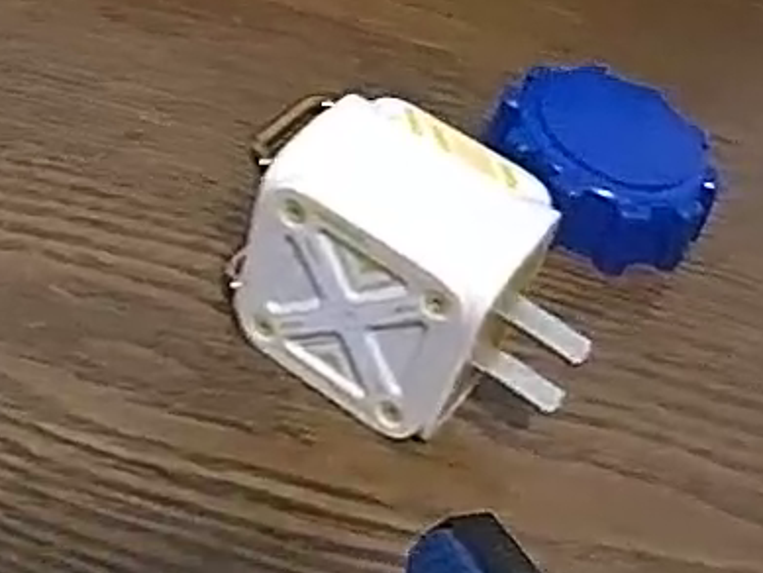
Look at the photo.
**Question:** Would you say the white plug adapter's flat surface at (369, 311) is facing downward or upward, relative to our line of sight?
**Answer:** down

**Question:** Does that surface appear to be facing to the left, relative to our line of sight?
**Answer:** yep

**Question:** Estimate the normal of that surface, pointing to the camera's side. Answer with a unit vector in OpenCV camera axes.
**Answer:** x=-0.51, y=0.51, z=-0.70

